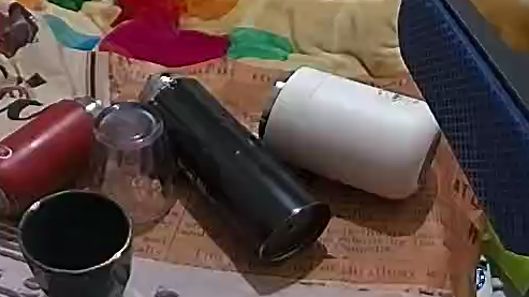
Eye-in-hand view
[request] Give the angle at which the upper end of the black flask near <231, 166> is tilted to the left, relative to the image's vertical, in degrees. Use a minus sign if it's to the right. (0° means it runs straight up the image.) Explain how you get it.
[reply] Ends: upper <159, 77>; lower <303, 251>
Result: 39
